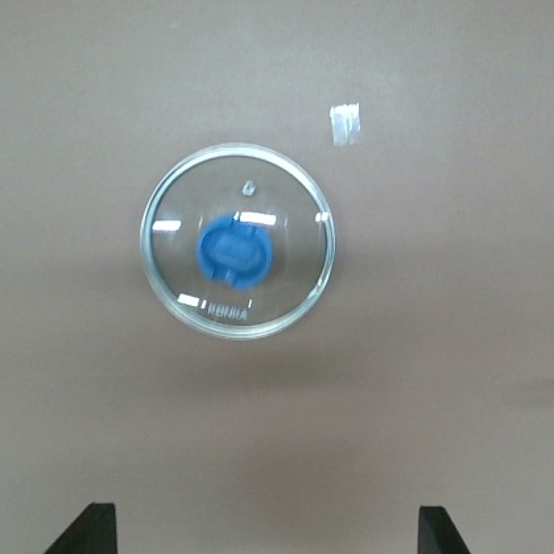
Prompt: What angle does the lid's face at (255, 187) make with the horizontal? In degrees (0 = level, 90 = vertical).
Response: 0 deg

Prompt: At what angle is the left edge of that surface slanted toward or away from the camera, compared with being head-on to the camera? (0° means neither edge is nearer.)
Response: 2 deg away from the camera

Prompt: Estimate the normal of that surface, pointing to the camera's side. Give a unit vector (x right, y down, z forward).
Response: (0.01, 0.20, -0.98)

